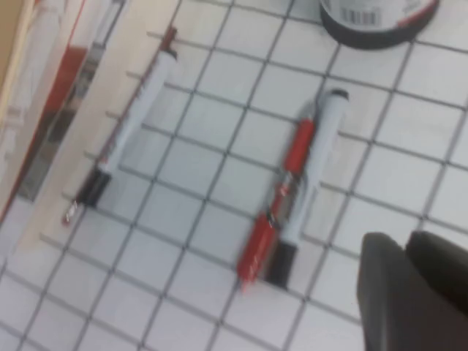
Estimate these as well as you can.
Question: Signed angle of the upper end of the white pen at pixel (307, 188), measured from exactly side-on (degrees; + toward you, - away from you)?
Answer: -14

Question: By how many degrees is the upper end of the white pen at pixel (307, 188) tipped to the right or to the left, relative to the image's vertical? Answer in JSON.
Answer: {"direction": "right", "degrees": 20}

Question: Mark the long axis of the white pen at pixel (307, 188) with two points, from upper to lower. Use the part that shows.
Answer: (343, 90) and (273, 284)

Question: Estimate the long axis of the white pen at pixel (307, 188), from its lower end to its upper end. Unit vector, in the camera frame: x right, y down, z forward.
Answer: [0.36, -0.91, 0.20]

